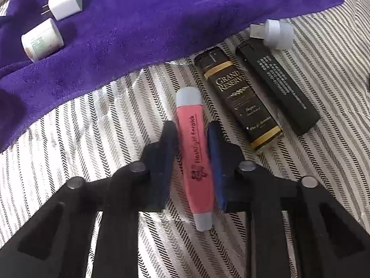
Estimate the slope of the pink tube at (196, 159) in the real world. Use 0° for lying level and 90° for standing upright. 3 degrees.
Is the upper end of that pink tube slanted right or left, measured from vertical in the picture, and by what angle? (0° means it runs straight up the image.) 7 degrees left.
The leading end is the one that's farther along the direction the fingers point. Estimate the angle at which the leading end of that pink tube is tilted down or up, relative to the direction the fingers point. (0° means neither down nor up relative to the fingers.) 47 degrees up.
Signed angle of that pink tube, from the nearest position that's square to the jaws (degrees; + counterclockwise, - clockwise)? 8
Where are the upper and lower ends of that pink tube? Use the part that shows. (188, 86) and (204, 231)
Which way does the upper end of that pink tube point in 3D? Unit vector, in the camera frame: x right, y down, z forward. (-0.10, -0.98, 0.17)
